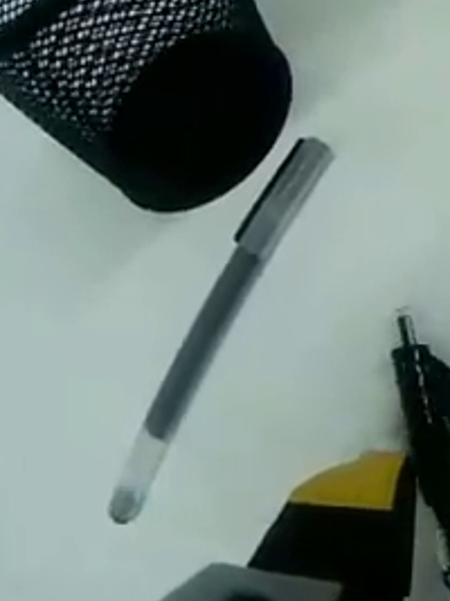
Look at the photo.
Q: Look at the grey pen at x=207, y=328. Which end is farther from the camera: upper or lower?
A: the lower end
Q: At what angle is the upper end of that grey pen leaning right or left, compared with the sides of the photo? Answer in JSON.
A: {"direction": "right", "degrees": 27}
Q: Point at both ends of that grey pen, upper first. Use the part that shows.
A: x=318, y=140 and x=120, y=524
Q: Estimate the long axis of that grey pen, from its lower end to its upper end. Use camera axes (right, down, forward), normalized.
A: (0.50, -0.86, -0.09)
